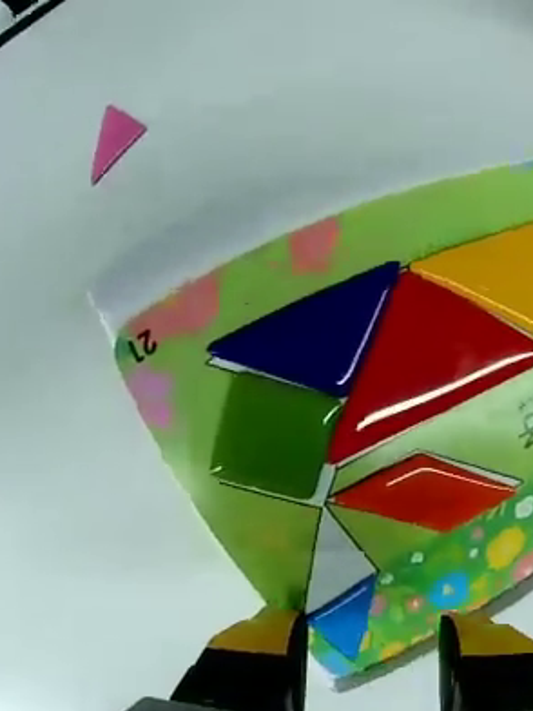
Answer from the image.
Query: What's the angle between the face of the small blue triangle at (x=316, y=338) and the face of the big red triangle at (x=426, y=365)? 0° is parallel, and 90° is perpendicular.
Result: 0 degrees.
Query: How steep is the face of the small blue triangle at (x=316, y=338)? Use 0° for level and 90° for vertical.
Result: 1 degree.
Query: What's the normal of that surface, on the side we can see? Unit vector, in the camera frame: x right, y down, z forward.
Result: x=-0.03, y=0.03, z=-1.00
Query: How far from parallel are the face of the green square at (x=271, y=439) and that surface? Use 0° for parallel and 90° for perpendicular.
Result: 1 degree.
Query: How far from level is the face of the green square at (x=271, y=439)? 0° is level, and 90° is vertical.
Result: 1 degree.
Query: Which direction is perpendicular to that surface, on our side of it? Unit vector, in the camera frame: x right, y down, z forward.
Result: x=-0.04, y=0.03, z=-1.00
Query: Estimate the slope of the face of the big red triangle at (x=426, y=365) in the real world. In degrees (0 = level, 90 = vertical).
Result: 1 degree.
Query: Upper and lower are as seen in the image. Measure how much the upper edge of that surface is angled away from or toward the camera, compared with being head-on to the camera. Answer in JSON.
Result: {"direction": "toward", "degrees": 4}
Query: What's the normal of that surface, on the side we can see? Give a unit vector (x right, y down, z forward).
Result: x=-0.03, y=0.03, z=-1.00
